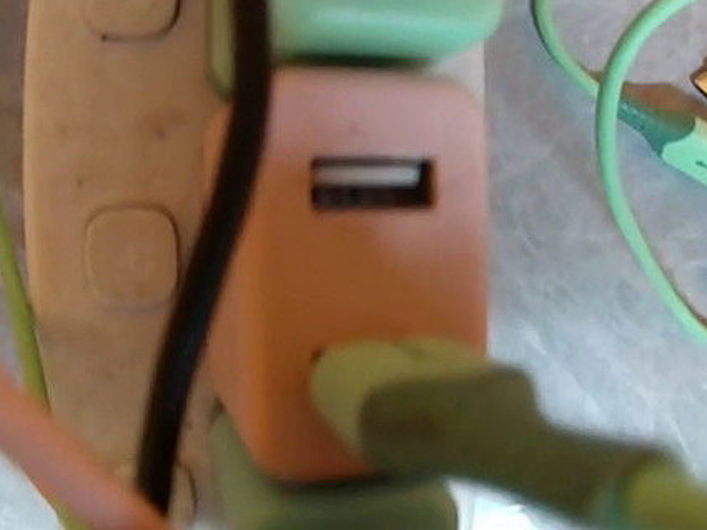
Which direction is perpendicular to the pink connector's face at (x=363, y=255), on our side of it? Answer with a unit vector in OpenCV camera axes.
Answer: (0.24, 0.07, -0.97)
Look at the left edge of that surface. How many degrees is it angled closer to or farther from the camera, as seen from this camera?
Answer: 14° closer
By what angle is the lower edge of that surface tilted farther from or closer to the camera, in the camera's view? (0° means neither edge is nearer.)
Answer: 4° farther
